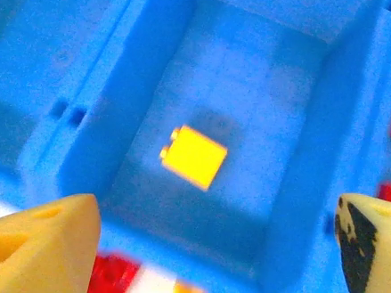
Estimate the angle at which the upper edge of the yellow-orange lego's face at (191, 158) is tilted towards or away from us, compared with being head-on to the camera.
Away by 4°.
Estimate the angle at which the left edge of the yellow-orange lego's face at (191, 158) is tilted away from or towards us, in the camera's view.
Away by 4°.
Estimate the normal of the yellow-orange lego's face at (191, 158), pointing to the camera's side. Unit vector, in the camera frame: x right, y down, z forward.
[-0.05, -0.11, -0.99]
